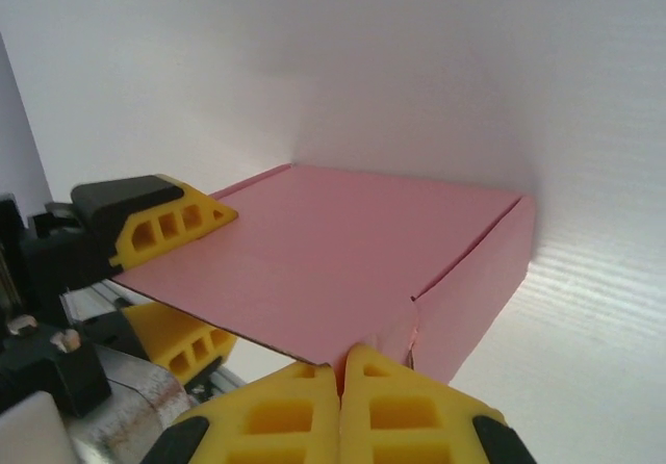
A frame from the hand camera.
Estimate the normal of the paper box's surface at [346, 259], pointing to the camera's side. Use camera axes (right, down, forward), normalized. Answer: (-0.09, -0.91, -0.40)
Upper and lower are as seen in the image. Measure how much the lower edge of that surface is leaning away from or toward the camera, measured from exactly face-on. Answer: toward the camera by 62°
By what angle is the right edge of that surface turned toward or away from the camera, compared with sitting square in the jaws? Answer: toward the camera by 5°
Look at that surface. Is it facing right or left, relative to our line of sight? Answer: left
